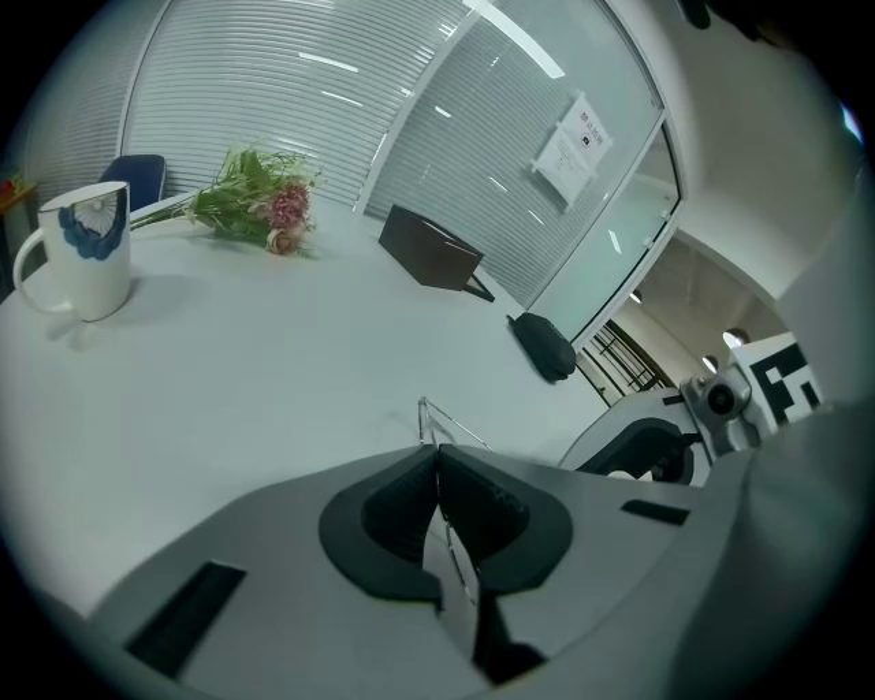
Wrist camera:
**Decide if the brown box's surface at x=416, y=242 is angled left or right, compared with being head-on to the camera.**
left

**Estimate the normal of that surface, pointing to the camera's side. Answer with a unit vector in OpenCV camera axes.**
[-0.67, 0.09, -0.74]

